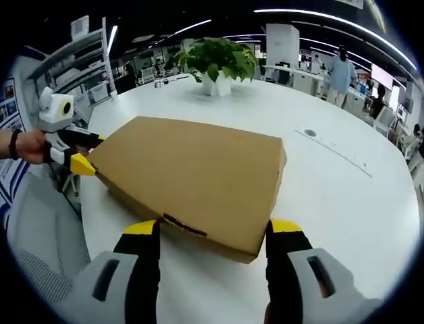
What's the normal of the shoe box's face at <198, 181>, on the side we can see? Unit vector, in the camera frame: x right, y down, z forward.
[-0.09, -0.72, -0.69]

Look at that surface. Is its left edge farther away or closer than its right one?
farther away

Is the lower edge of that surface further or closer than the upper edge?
closer

